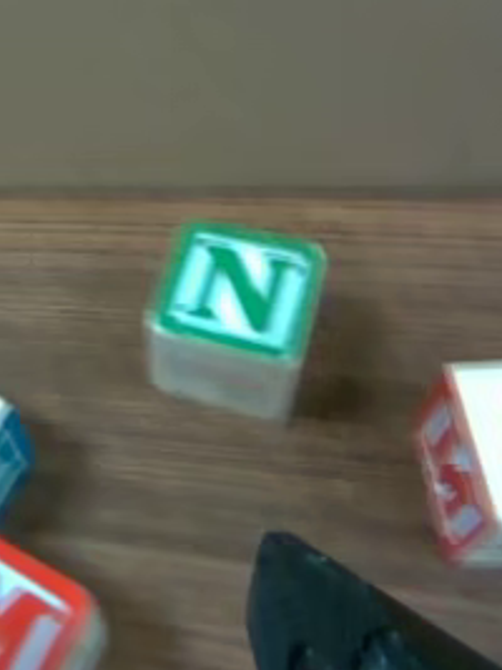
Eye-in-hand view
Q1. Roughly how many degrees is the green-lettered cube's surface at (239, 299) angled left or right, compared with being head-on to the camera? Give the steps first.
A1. Normal (right, down, forward): (0.07, -0.46, -0.88)
Result: right by 3 degrees

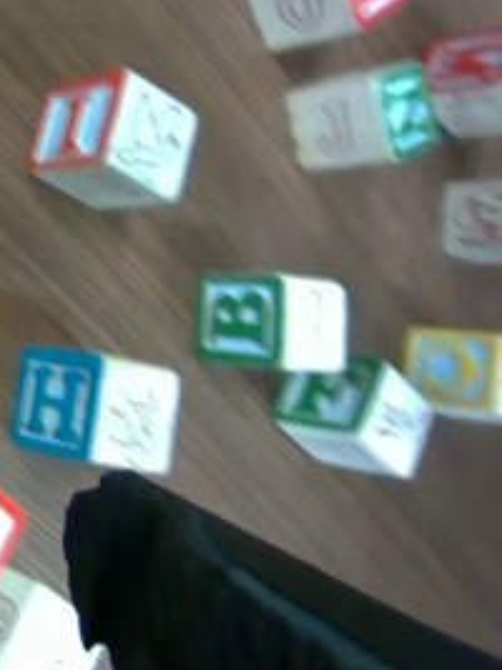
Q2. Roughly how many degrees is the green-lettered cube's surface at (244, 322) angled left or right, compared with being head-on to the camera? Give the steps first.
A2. Normal (right, down, forward): (-0.56, -0.04, -0.83)
Result: left by 35 degrees

